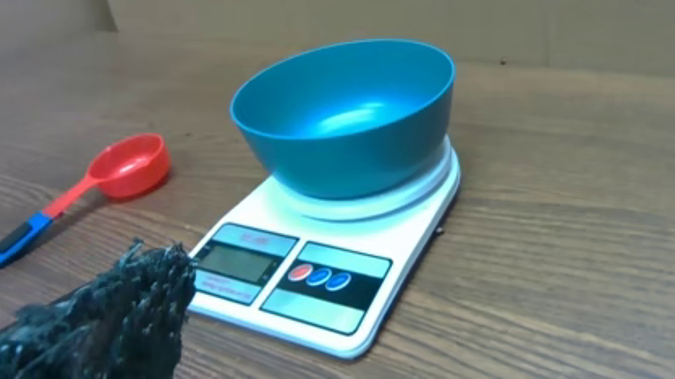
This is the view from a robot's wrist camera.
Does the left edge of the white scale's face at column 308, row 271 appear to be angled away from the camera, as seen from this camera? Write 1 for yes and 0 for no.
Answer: 1
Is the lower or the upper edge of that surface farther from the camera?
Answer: Upper.
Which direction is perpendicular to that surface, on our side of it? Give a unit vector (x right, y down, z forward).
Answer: [-0.25, -0.73, -0.63]
